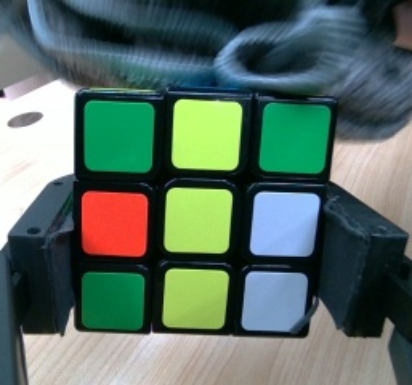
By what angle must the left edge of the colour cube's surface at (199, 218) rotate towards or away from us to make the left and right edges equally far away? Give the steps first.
Normal (right, down, forward): [0.14, 0.14, -0.98]
Result: Turn it away from us by 7°.
